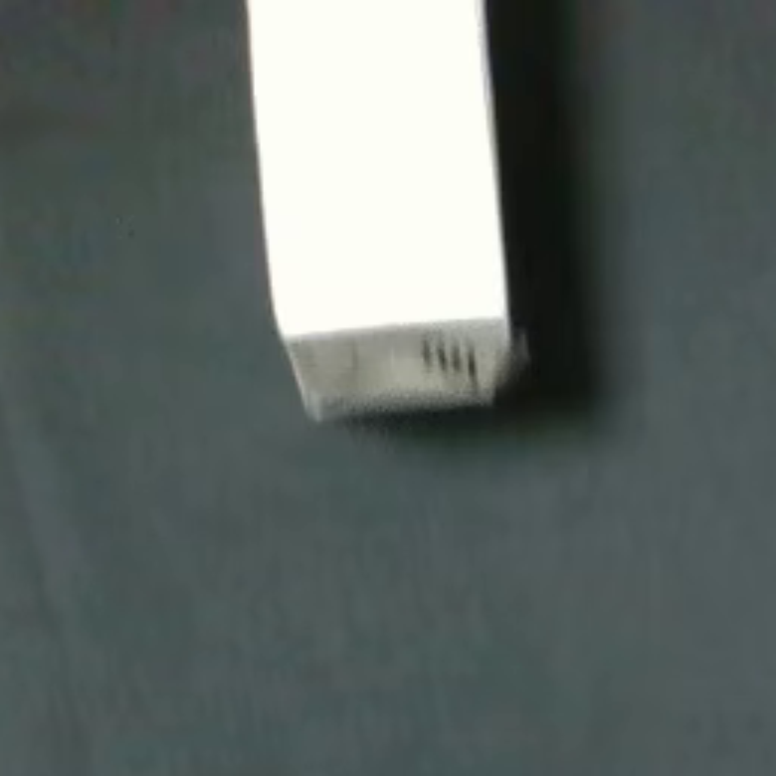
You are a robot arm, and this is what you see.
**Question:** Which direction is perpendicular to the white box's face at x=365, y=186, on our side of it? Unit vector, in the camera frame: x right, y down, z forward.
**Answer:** x=-0.01, y=-0.29, z=-0.96

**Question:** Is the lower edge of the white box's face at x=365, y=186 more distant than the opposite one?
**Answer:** no

